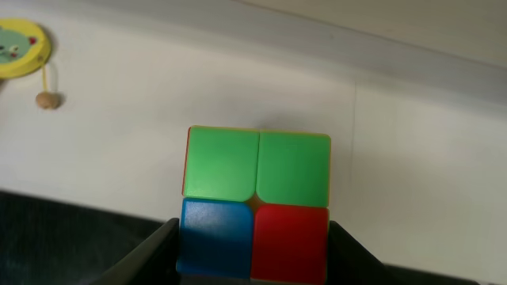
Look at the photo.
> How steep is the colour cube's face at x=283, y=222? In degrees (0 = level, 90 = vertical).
15 deg
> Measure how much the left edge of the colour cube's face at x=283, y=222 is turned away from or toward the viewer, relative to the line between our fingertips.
Away by 2 deg
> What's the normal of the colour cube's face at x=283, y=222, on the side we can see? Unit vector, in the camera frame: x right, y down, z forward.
(-0.03, -0.17, -0.98)
